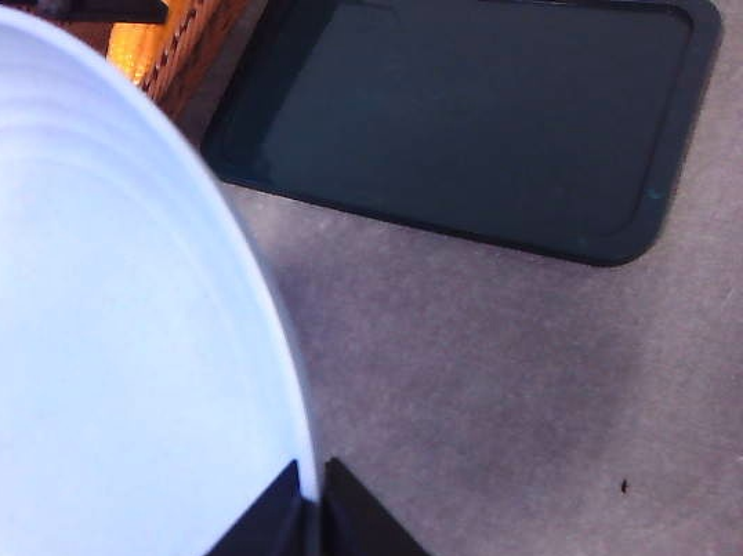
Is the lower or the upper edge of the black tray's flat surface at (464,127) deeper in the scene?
the upper edge
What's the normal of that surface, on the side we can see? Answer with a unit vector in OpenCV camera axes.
(-0.21, -0.41, -0.89)
